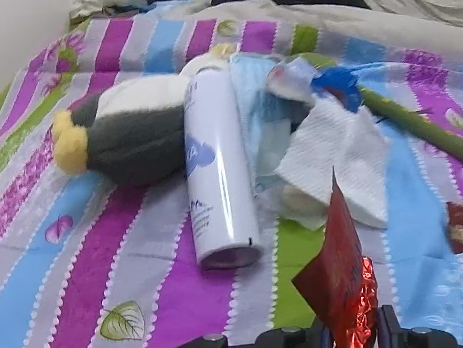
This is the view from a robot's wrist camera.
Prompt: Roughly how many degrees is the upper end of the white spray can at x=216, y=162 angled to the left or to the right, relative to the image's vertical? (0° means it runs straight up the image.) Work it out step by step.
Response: Ends: upper x=210, y=54; lower x=231, y=270
Result: to the left by 6°

